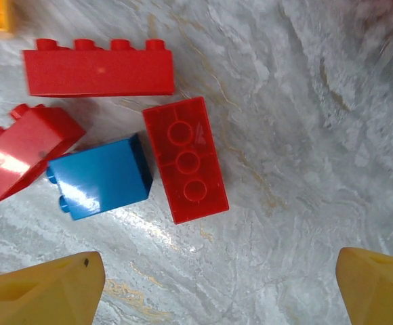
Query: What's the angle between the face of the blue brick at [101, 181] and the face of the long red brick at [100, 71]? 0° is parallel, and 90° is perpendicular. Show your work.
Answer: Normal (right, down, forward): (0.08, 0.19, -0.98)
Other normal: (0.07, 0.19, -0.98)
Result: 1 deg
